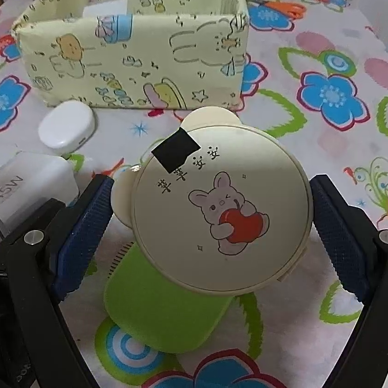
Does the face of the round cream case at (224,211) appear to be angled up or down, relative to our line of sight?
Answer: Up.
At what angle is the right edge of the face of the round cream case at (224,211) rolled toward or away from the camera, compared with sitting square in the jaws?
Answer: Toward the camera by 1°.
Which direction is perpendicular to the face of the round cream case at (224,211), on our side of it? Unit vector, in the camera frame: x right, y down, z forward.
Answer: x=-0.08, y=-0.25, z=-0.96
